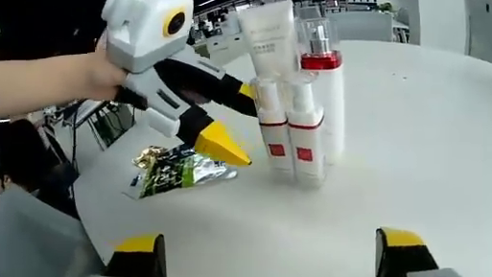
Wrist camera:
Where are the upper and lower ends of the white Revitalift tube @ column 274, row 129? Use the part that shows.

column 261, row 76 and column 286, row 181

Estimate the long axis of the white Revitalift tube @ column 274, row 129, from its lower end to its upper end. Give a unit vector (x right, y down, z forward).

[-0.28, -0.86, -0.43]

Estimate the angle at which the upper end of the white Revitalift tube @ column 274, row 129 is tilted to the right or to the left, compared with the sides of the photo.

14° to the left

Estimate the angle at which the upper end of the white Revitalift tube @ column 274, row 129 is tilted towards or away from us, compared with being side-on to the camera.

27° towards us

